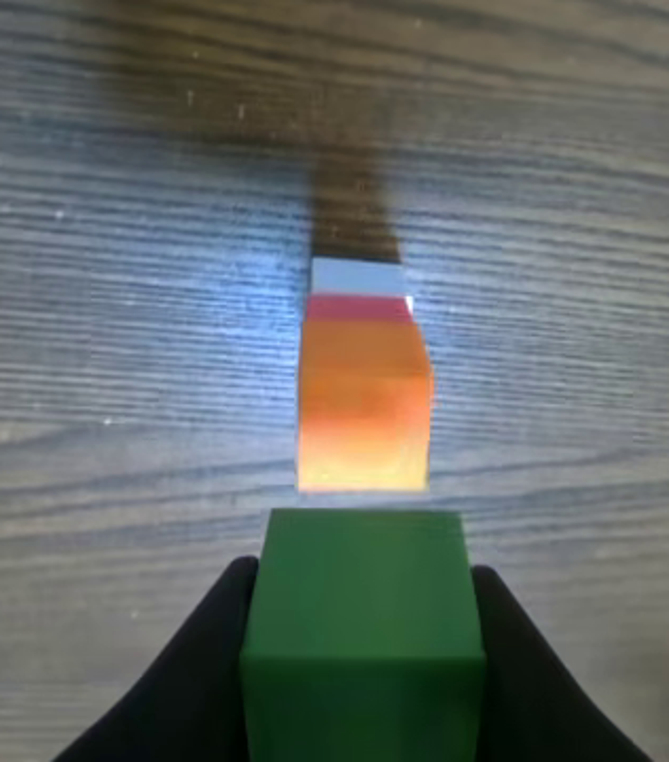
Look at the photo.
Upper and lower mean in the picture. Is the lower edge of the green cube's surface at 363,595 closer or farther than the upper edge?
Closer

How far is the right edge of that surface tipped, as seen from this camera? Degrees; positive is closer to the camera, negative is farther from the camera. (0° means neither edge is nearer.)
-2

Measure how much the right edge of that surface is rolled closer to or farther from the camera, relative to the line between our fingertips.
Farther by 4°

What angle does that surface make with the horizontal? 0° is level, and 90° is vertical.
87°

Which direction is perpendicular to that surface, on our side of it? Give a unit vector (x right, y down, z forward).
(0.01, -0.86, -0.51)

